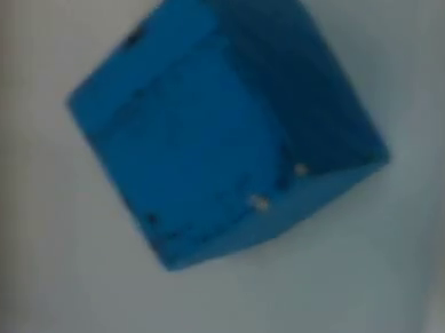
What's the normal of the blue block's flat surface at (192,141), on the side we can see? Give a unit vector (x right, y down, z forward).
[-0.62, 0.07, -0.78]
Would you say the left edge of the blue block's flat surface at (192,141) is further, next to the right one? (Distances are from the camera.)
yes
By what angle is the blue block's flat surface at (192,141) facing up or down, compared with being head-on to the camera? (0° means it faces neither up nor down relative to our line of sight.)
down by 3 degrees
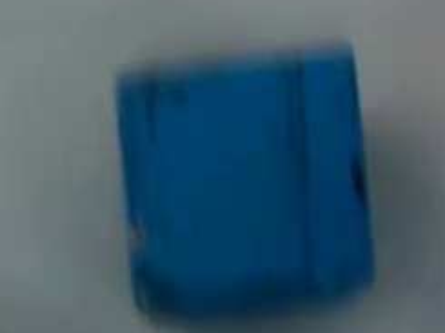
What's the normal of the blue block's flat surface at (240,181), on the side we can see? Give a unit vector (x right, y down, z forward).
[-0.01, -0.31, -0.95]
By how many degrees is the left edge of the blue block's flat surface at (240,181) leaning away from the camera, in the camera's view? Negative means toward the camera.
-1
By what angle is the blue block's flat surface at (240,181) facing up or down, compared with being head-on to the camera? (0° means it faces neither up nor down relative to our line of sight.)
up by 17 degrees
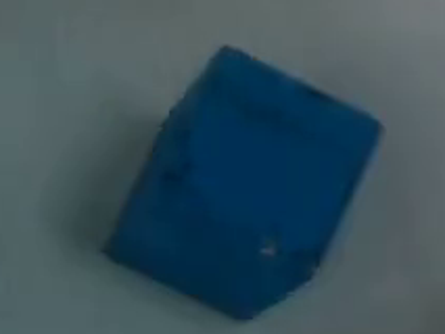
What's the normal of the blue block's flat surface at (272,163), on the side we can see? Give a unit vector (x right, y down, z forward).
[0.26, -0.34, -0.90]
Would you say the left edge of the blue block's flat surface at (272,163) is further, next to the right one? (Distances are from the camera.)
no
